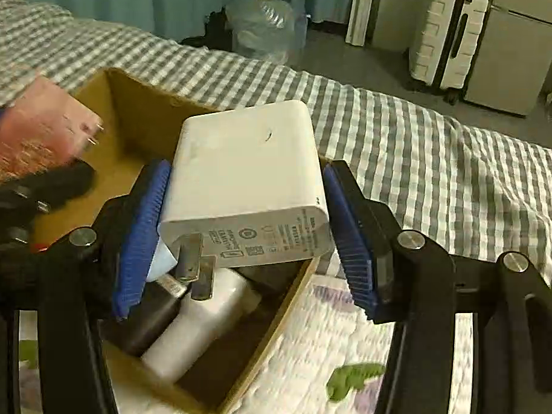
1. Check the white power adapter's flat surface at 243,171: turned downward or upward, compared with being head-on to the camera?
Upward.
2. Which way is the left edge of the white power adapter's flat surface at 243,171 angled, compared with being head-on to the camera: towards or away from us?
Away from us.
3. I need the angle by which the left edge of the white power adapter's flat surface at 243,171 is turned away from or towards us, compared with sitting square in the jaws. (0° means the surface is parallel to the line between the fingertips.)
Away from us by 11°.
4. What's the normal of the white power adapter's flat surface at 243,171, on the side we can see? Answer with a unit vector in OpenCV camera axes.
[-0.14, -0.59, -0.80]
